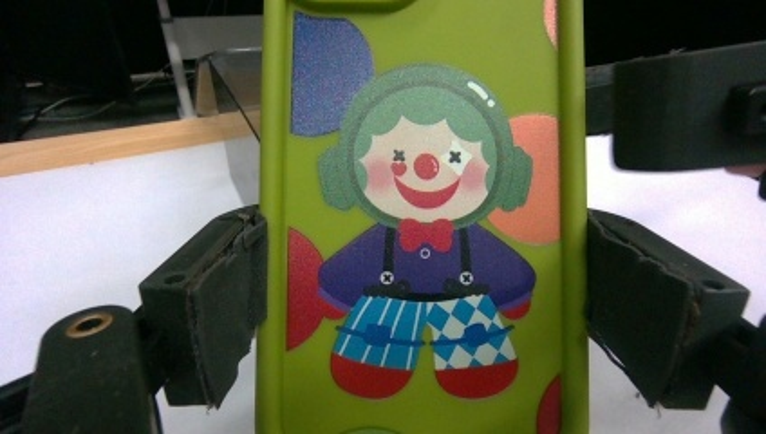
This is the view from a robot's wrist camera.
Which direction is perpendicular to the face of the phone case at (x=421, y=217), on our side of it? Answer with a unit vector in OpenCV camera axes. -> x=-0.01, y=-0.06, z=-1.00
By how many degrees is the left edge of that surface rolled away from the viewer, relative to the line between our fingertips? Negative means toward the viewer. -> 1
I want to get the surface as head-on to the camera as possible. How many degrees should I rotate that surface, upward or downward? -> turn it 4 degrees down
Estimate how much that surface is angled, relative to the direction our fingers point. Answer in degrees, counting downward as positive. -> -21
